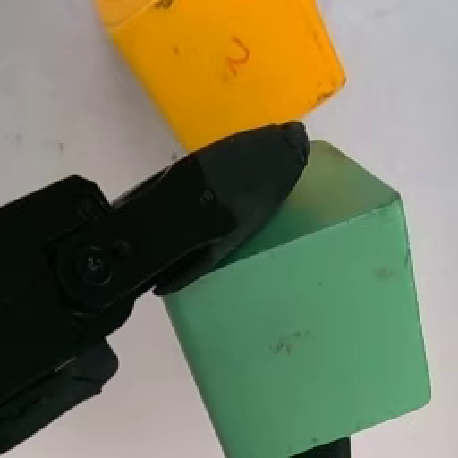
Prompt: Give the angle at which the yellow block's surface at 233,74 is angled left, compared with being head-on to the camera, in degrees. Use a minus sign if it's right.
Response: -17

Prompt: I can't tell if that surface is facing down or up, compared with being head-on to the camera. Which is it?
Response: Down

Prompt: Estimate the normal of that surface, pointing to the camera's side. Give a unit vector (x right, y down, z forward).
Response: [0.27, 0.51, -0.82]

